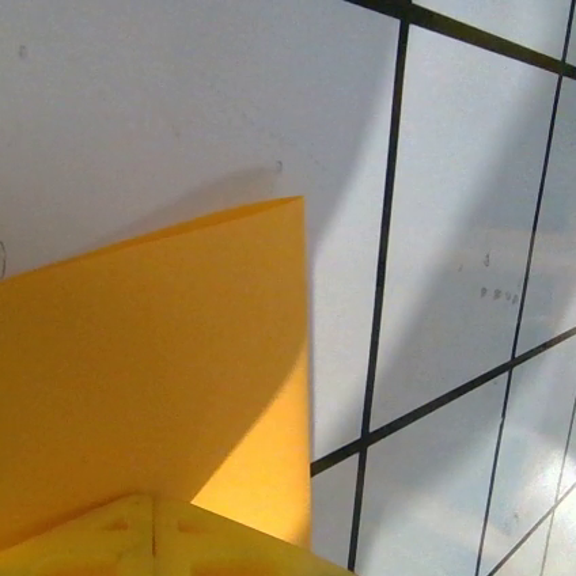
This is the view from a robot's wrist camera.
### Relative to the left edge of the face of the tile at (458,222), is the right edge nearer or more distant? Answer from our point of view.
More distant.

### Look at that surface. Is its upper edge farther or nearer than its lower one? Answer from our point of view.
Nearer.

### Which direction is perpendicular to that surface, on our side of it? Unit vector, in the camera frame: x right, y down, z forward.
x=0.79, y=0.14, z=-0.60

